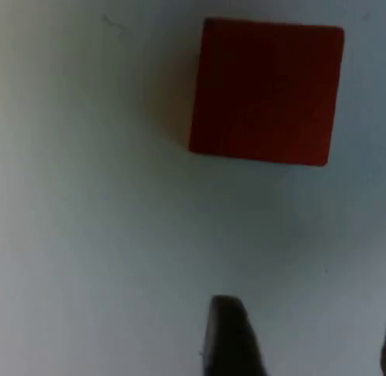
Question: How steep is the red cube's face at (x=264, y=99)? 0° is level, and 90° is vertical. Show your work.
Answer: Normal (right, down, forward): [-0.09, 0.05, -0.99]
Up: [0.00, 0.06, -1.00]
Result: 5°

